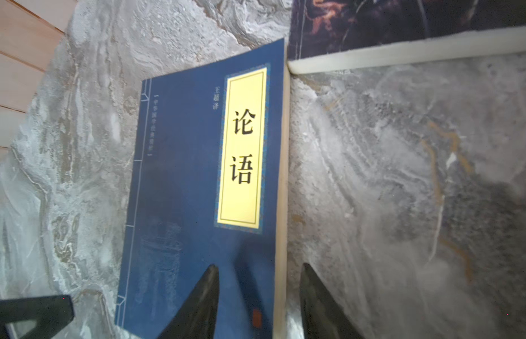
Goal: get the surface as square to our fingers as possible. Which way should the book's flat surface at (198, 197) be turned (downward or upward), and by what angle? Turn it down by 35 degrees.
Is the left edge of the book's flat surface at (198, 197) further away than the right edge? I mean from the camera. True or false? True.
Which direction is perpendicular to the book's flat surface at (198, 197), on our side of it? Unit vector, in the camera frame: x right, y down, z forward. [-0.43, -0.13, -0.89]
